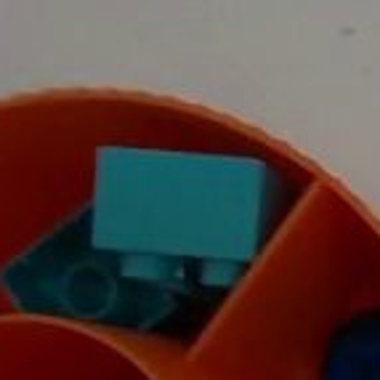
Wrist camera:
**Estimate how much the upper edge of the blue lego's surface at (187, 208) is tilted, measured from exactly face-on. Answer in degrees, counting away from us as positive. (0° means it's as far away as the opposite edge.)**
10

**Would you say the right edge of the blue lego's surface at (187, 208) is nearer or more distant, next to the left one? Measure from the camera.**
Nearer.

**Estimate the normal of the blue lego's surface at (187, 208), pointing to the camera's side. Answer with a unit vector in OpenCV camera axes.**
(-0.36, -0.18, -0.92)

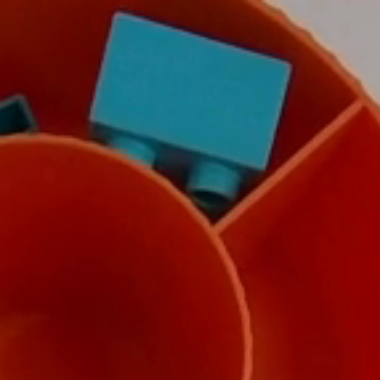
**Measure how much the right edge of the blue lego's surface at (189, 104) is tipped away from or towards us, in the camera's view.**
5 degrees away.

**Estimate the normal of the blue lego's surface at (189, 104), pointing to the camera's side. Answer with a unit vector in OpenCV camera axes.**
(0.07, -0.34, -0.94)

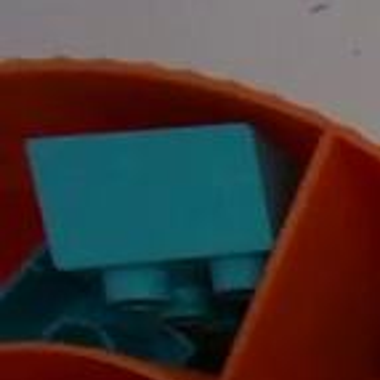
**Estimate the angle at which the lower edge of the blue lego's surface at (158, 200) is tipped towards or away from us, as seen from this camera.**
11 degrees towards.

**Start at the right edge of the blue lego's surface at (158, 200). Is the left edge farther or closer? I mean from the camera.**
Farther.

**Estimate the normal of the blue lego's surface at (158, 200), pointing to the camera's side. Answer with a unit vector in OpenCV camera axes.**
(-0.38, -0.18, -0.90)

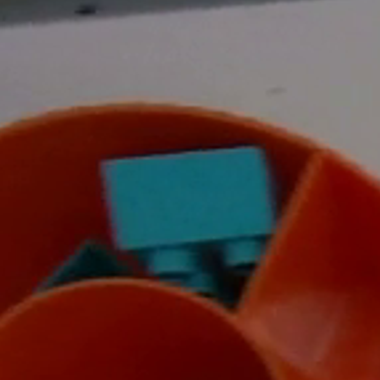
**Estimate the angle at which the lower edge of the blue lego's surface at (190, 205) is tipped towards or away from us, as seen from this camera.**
19 degrees towards.

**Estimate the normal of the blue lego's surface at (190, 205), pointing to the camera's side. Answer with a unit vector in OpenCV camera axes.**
(-0.30, -0.32, -0.90)

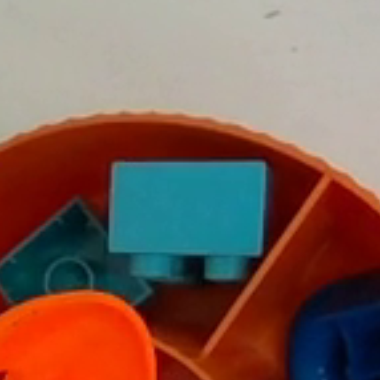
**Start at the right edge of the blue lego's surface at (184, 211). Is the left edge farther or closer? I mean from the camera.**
Farther.

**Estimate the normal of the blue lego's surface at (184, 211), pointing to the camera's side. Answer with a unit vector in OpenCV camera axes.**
(-0.18, -0.12, -0.98)

